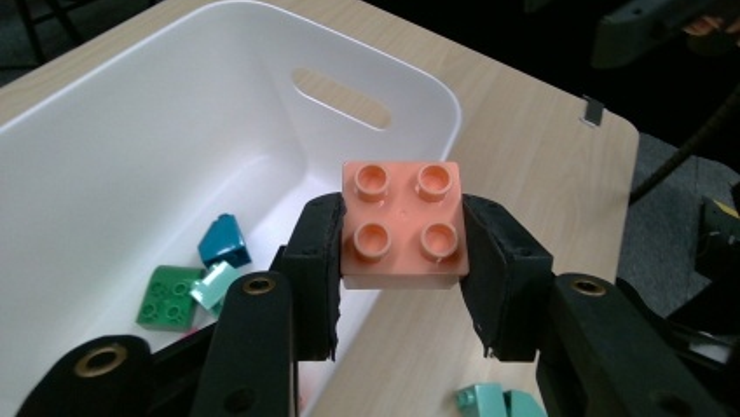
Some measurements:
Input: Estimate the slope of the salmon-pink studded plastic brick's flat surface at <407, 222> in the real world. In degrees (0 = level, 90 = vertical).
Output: 11°
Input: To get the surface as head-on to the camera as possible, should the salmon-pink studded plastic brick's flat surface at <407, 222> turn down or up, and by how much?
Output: Turn it down by 23°
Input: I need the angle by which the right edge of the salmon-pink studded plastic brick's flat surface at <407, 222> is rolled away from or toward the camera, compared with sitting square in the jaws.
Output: 0°
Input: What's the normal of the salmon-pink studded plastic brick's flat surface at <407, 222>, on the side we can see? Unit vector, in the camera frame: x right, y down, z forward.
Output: (0.00, -0.42, -0.91)
